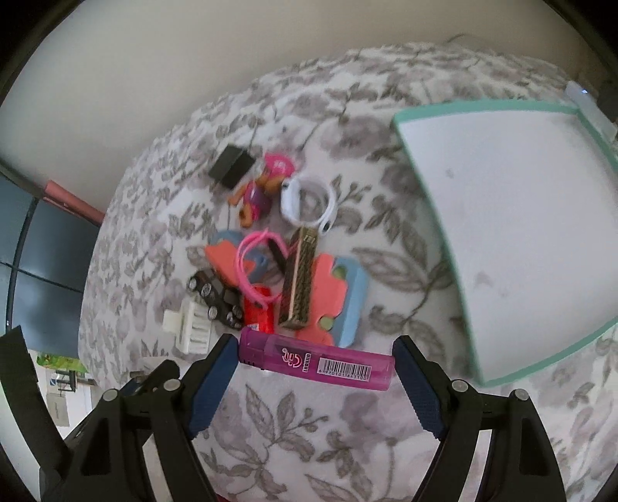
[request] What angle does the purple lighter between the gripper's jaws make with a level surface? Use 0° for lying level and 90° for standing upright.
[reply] 19°
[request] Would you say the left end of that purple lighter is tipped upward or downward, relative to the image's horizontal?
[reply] up
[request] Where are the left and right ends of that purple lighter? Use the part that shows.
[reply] column 238, row 344 and column 392, row 375
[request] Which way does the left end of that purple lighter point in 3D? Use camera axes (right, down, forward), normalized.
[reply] [-0.98, -0.17, 0.14]
